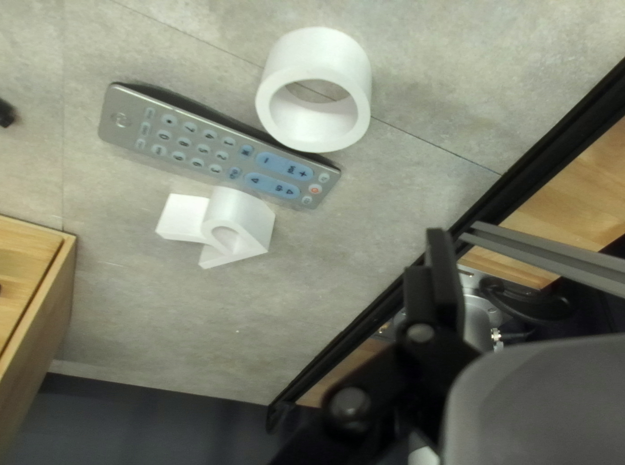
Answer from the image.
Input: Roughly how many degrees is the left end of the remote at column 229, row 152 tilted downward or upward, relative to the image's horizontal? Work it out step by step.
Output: Ends: left column 102, row 102; right column 333, row 194
Result: Up by 22°.
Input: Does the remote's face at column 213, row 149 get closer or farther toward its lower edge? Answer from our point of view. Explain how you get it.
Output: Normal (right, down, forward): x=-0.02, y=0.78, z=-0.63
Result: Farther.
